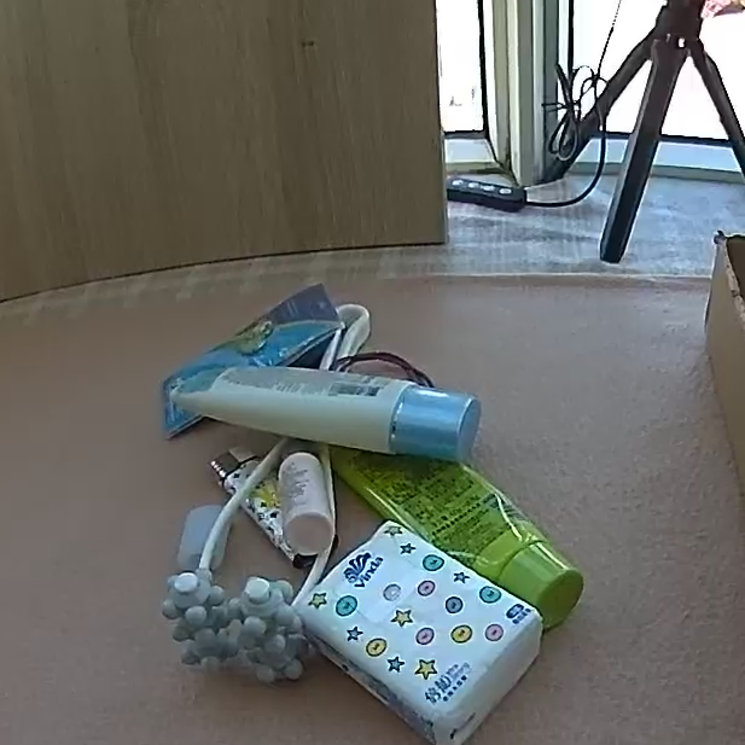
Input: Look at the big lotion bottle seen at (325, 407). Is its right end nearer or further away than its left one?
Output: nearer
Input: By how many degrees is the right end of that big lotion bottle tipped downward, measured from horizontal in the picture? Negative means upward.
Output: 9
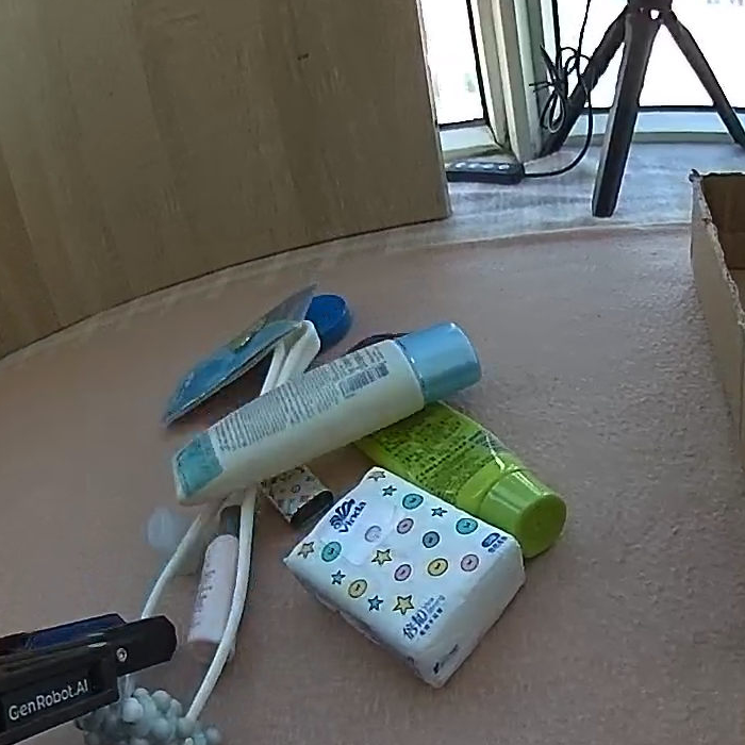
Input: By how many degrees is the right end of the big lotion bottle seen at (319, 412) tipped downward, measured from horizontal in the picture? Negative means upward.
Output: -26
